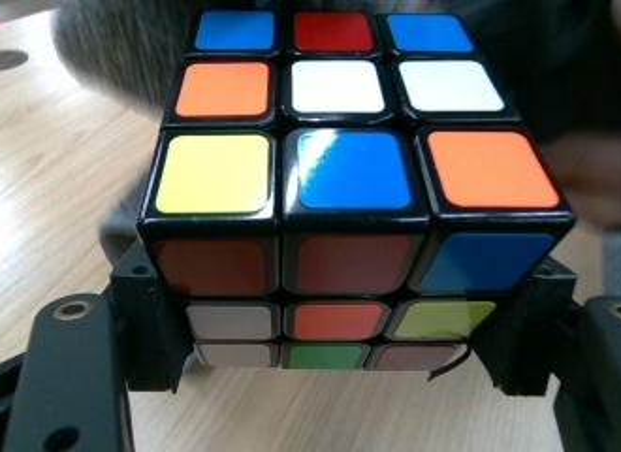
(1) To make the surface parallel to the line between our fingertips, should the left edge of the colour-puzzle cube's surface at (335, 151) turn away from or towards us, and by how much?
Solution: 0 deg
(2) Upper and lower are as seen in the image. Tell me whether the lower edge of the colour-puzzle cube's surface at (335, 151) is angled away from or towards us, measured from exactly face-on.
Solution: Towards
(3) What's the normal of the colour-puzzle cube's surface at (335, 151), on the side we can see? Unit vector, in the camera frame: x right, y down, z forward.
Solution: x=0.06, y=-0.53, z=-0.84
